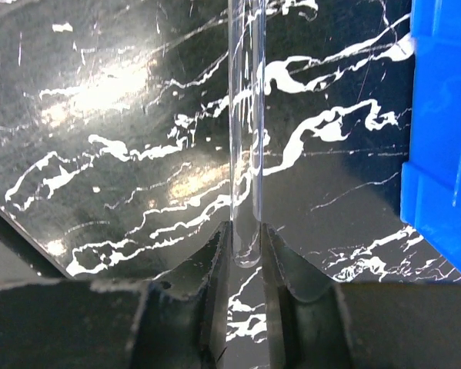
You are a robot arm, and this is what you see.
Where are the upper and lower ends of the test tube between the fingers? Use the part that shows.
(248, 0) and (245, 267)

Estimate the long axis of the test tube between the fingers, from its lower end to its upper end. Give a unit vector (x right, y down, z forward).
x=-0.01, y=-0.95, z=-0.32

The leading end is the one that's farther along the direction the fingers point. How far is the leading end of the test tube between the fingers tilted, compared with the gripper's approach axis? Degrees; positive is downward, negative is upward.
-60

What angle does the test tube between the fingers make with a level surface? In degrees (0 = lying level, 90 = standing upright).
9°.

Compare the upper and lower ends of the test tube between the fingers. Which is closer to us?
Upper.

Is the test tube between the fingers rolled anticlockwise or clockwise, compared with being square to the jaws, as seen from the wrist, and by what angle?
Clockwise by 1°.

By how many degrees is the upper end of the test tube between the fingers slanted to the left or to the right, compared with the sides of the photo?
Right by 1°.

